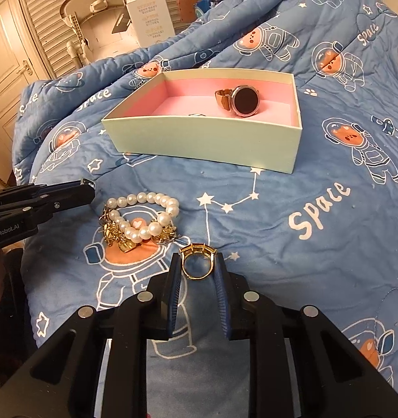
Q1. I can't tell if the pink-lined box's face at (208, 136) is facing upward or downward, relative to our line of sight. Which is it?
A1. downward

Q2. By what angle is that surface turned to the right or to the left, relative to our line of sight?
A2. to the left by 22°

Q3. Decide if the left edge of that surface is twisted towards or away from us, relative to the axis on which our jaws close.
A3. away from us

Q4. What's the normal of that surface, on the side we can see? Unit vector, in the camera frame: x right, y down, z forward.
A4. (-0.34, 0.80, -0.50)

